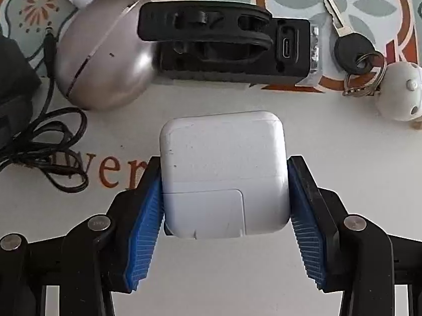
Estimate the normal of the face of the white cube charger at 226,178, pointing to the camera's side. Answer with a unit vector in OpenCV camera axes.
(-0.04, -0.04, -1.00)

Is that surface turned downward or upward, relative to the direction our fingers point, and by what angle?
30 degrees up

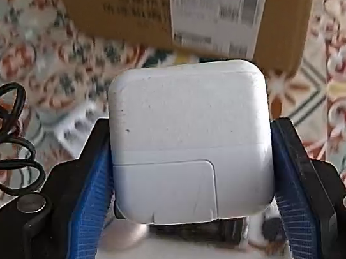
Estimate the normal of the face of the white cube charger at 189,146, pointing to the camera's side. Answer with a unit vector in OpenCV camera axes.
(-0.09, -0.10, -0.99)

